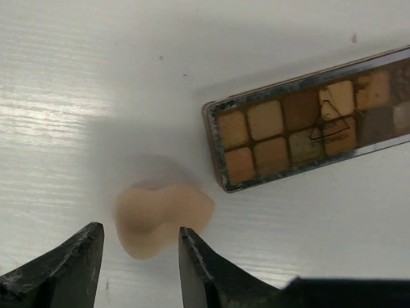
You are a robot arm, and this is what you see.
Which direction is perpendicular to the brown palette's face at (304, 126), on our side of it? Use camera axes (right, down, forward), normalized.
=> x=0.22, y=0.16, z=-0.96
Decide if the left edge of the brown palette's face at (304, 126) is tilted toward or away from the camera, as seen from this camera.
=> toward
